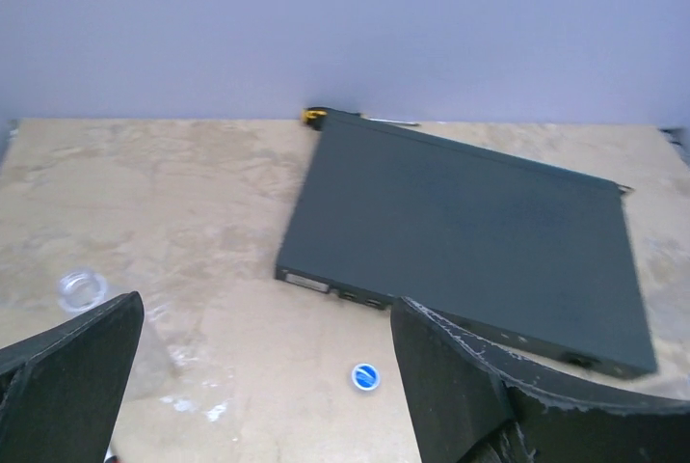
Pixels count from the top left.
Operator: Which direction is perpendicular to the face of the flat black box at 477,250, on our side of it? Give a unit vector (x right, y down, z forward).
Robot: [0.18, -0.55, -0.82]
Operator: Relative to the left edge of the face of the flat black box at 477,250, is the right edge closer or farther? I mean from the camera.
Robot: farther
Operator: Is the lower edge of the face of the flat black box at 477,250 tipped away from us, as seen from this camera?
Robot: no
